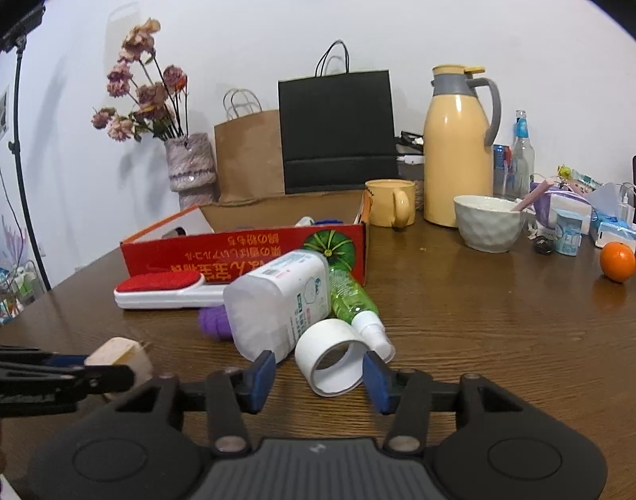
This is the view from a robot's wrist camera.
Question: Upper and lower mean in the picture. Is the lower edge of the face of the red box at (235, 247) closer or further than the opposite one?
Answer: Further.

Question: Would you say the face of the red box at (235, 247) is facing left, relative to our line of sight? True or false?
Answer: True.

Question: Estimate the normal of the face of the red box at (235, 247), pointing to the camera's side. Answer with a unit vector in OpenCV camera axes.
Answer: (-0.15, 0.38, -0.91)

